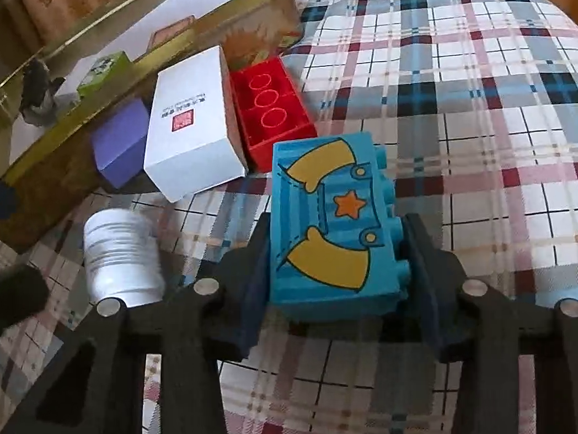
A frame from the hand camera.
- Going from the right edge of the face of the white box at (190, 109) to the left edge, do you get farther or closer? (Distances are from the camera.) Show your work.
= Normal (right, down, forward): x=-0.28, y=-0.46, z=-0.84
Result: Farther.
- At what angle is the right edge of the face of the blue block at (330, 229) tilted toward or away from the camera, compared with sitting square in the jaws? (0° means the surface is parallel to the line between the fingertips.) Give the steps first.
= Normal (right, down, forward): x=-0.20, y=-0.49, z=-0.85
Line between the fingertips: x=0.99, y=0.02, z=-0.14
Result: 5 degrees toward.
